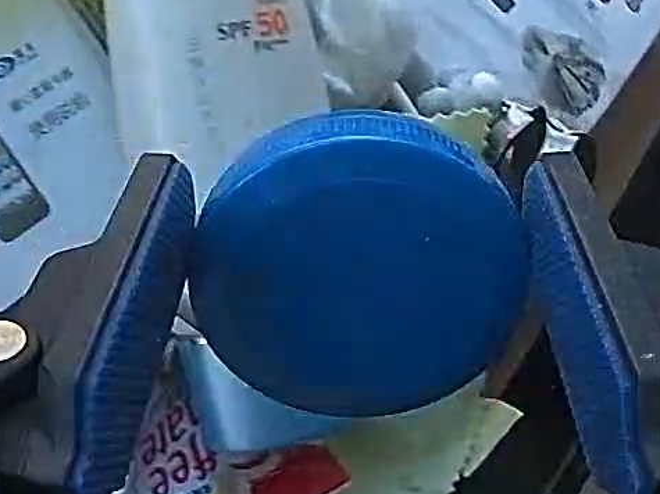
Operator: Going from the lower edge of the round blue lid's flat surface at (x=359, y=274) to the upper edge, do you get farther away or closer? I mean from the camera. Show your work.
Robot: Normal (right, down, forward): (0.01, 0.47, -0.88)
Result: closer
